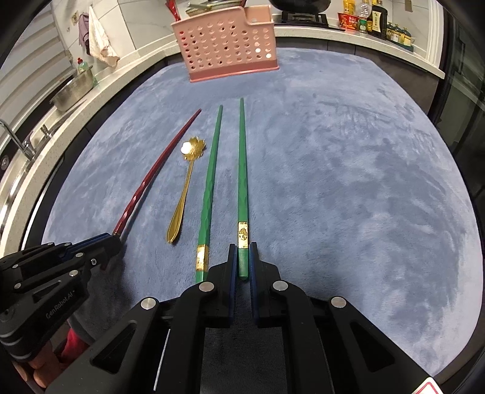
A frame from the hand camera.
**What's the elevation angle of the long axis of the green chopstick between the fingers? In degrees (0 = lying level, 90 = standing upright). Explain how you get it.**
Ends: upper 241,98; lower 243,279
Axis, lower to upper (right, down, forward): [-0.01, -0.82, 0.58]
Up: [-0.17, -0.53, -0.83]
Result: 3 deg

